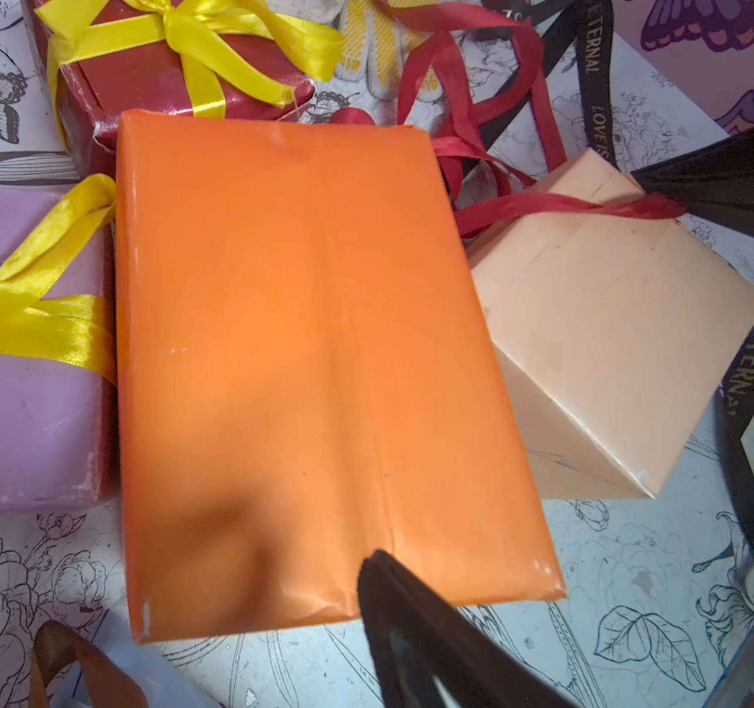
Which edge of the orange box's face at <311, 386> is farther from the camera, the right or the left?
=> The right edge.
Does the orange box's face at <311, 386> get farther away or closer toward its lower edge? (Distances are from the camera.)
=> Closer.
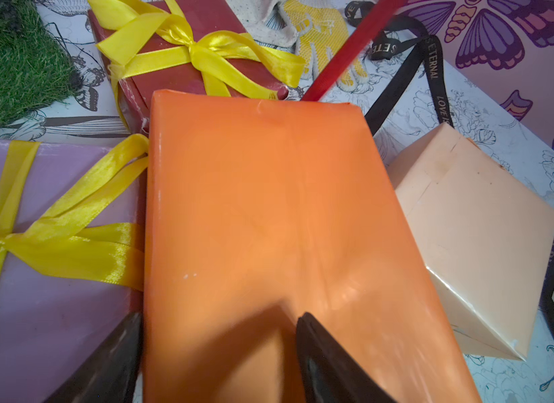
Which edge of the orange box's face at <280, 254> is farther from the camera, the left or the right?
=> The right edge.
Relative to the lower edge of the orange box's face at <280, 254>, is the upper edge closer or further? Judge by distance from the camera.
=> Further.
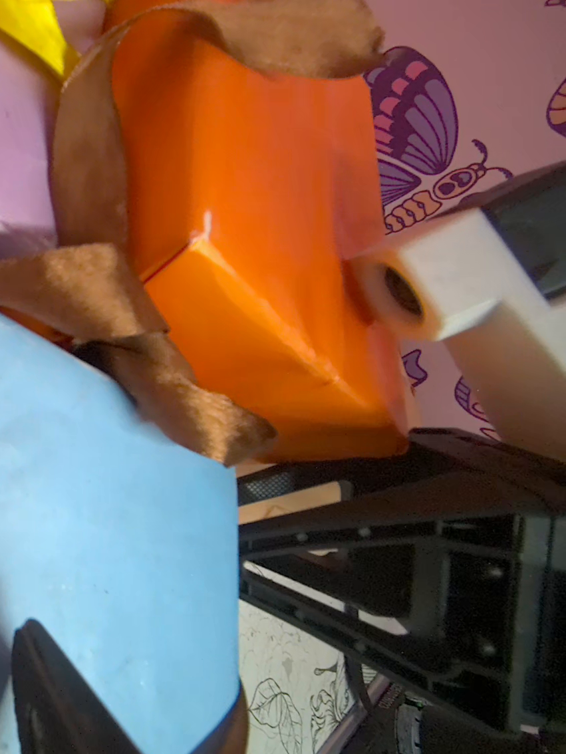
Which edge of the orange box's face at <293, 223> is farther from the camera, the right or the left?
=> The right edge.
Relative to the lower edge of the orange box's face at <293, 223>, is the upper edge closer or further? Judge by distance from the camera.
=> Further.
